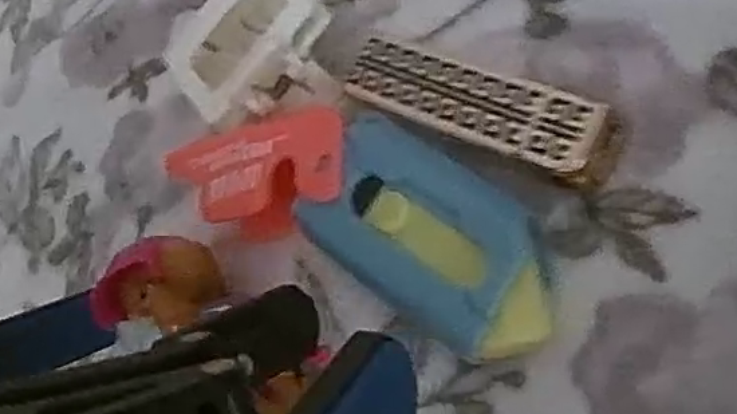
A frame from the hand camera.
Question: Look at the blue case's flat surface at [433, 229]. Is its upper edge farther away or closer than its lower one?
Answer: Farther away.

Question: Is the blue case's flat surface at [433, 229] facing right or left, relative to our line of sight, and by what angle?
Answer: 32° left.

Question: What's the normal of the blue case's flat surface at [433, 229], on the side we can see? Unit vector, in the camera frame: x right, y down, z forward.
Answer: (-0.57, -0.31, -0.76)

